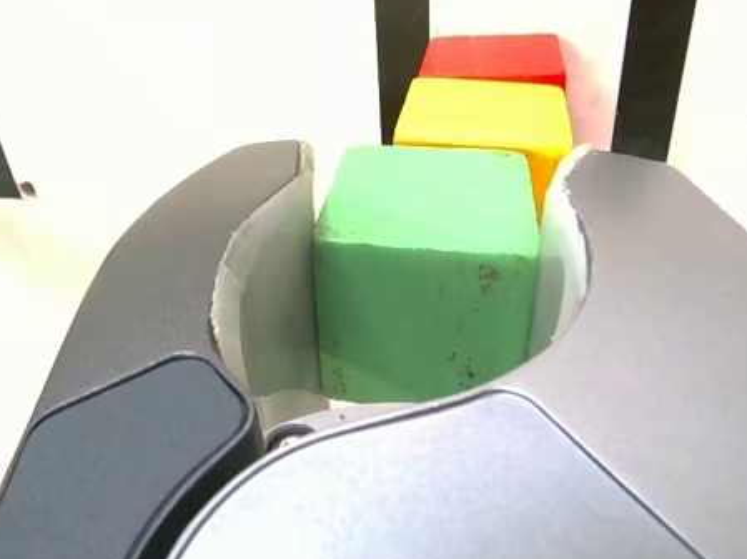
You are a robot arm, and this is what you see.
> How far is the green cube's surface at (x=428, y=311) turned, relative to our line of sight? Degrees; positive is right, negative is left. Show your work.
Normal (right, down, forward): [-0.13, 0.55, -0.83]
Result: -4
